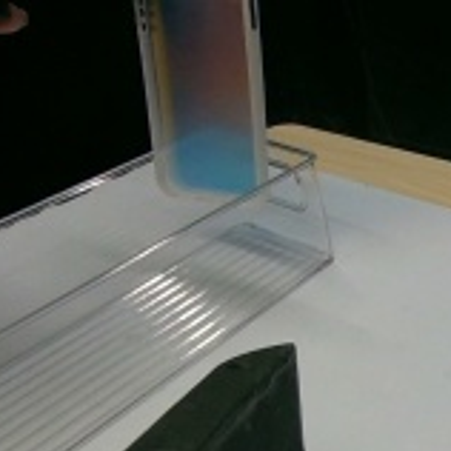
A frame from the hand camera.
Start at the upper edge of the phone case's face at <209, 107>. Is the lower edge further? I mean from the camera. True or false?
true
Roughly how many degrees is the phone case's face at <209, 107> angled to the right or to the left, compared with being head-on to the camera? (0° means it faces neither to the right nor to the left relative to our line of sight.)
left by 33 degrees
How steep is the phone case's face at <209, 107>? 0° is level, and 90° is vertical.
79 degrees
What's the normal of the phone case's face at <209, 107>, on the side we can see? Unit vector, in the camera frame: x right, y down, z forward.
[-0.52, 0.36, -0.78]
